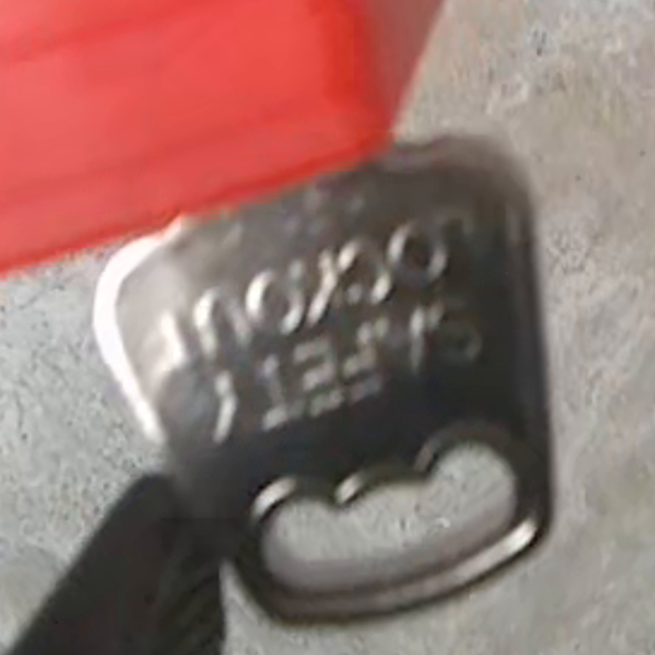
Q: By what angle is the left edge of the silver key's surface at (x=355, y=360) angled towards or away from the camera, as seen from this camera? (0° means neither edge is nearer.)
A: 0 deg
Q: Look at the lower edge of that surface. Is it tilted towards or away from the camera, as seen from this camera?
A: away from the camera
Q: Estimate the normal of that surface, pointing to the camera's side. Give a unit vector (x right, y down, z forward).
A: (-0.01, 0.38, -0.92)
